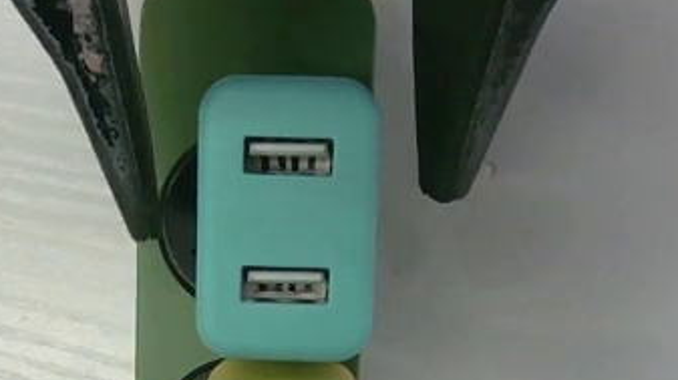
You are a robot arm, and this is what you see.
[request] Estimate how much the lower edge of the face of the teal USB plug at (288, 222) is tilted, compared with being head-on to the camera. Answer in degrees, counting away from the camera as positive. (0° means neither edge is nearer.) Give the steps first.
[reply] Normal (right, down, forward): [0.05, -0.04, -1.00]
Result: 0
